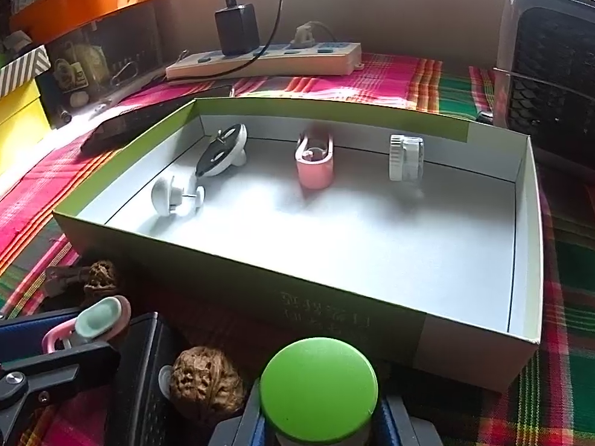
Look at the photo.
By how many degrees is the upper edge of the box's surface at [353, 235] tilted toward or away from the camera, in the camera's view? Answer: 47° away from the camera
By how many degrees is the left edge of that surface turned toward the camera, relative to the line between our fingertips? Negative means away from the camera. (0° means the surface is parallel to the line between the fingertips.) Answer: -5
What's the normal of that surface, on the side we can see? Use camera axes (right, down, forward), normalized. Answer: x=-0.13, y=-0.75, z=-0.65
